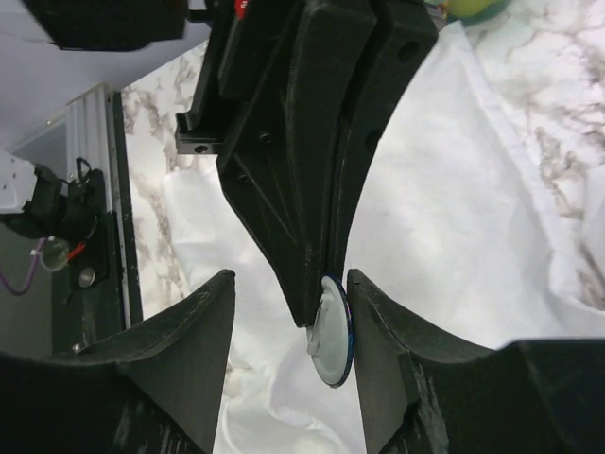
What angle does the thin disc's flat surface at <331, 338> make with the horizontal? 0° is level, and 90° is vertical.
45 degrees
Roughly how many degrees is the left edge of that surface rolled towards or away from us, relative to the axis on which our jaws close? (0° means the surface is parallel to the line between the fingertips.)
away by 63 degrees
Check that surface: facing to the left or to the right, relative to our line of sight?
left
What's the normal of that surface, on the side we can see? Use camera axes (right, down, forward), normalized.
(-0.89, -0.01, -0.45)
